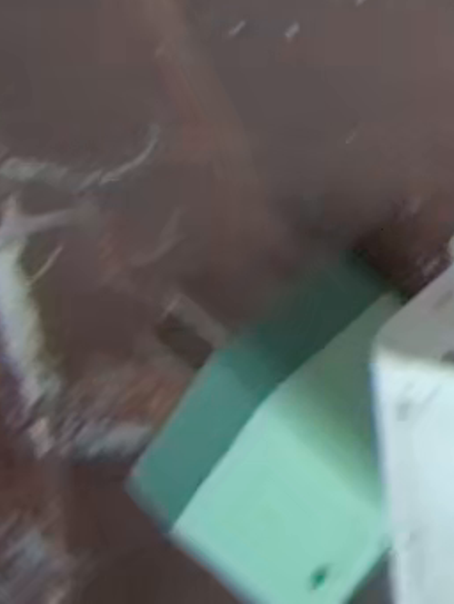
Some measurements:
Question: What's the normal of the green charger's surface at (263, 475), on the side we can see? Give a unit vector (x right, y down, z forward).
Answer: [-0.69, 0.50, -0.53]

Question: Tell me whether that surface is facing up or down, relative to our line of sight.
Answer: Down

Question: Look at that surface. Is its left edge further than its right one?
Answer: Yes

